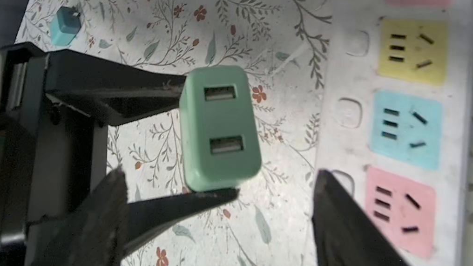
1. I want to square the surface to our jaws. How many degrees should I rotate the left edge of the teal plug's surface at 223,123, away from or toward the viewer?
Turn it 10° away from the viewer
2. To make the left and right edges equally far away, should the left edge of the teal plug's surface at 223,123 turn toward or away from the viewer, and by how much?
Turn it 11° away from the viewer
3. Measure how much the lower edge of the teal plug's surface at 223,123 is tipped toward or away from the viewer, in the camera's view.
12° toward
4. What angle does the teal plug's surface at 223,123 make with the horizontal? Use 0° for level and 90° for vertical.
51°
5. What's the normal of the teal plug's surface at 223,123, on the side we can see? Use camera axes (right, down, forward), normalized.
x=0.23, y=-0.18, z=-0.96
